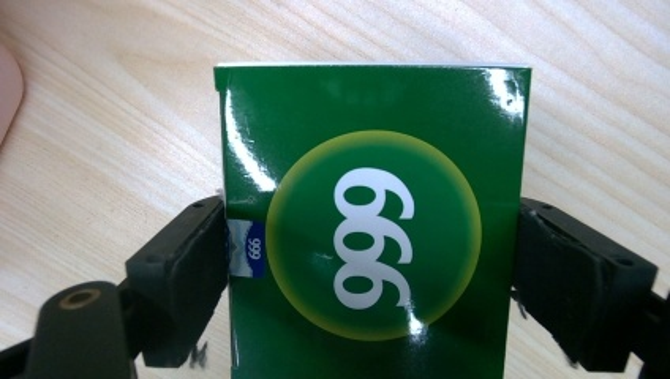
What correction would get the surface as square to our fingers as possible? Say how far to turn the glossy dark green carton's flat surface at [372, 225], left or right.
turn it right by 1 degree
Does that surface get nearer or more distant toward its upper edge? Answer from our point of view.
nearer
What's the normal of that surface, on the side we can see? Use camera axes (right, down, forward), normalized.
(-0.01, 0.19, -0.98)
